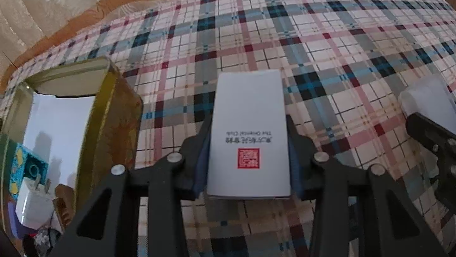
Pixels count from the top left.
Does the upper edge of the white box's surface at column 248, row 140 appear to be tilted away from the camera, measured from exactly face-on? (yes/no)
yes
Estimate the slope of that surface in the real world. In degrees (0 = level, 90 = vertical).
2°
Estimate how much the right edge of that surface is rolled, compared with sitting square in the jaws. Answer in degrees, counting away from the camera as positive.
-4
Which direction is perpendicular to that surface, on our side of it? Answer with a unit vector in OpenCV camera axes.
[-0.13, -0.37, -0.92]
